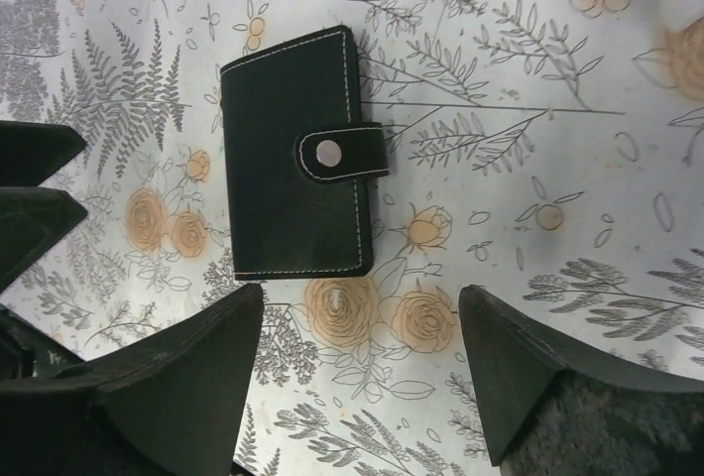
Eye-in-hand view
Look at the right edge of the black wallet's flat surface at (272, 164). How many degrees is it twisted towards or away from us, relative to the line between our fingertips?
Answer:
towards by 27 degrees
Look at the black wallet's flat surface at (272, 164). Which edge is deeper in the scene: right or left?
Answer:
left
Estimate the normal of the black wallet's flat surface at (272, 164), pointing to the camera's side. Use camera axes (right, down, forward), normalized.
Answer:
x=-0.48, y=0.03, z=-0.88
